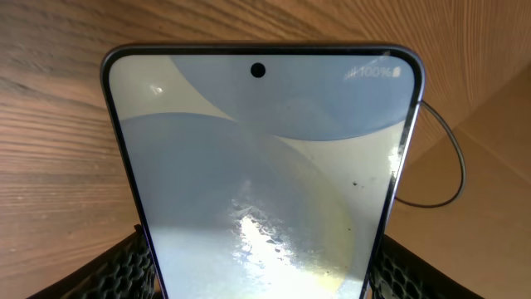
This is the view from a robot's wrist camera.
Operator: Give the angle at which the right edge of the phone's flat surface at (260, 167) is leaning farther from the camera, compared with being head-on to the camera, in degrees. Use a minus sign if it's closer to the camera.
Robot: -3
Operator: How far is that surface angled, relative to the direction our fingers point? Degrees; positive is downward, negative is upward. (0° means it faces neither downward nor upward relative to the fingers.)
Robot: 1
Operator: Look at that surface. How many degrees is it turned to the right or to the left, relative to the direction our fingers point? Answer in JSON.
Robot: {"direction": "left", "degrees": 1}
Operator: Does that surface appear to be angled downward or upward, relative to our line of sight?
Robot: Down.
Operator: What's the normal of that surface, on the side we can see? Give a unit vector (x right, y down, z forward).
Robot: [-0.03, 0.45, -0.89]
